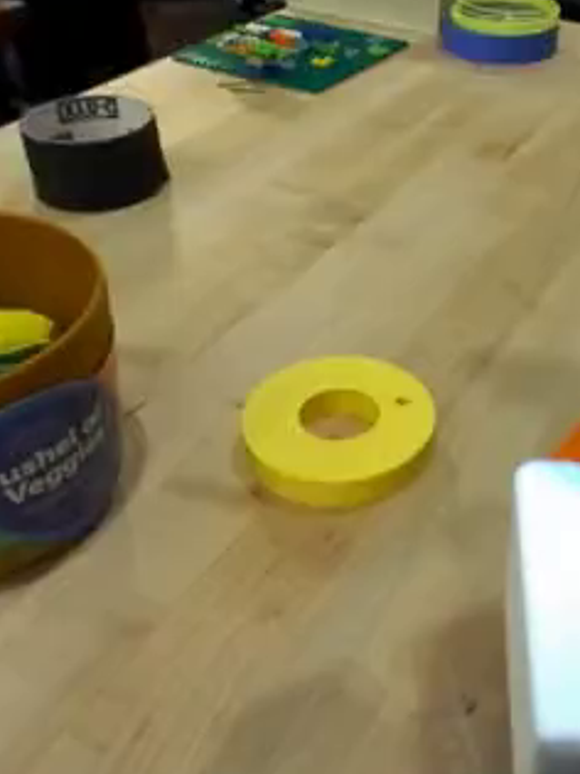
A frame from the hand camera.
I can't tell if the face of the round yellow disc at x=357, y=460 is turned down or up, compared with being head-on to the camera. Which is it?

Up

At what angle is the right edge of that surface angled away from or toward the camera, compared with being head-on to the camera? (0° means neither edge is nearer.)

Toward by 3 degrees

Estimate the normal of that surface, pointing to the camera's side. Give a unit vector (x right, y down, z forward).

x=-0.08, y=-0.78, z=-0.62

